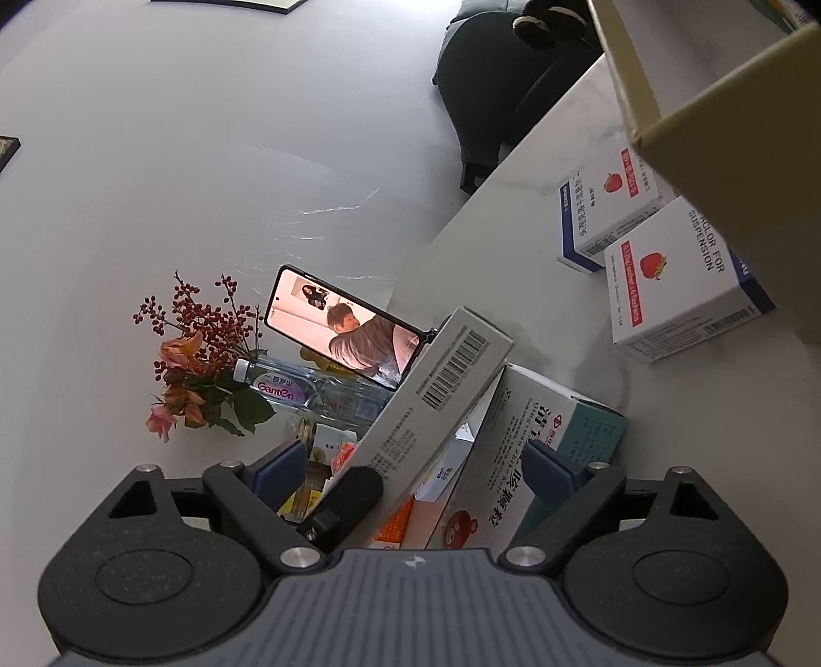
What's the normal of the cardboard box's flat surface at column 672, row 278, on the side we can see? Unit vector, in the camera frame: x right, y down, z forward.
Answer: [-0.91, -0.30, -0.27]
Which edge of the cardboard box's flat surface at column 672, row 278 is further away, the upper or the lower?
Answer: Upper.
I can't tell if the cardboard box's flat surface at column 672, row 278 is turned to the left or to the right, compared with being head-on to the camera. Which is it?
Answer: Left.
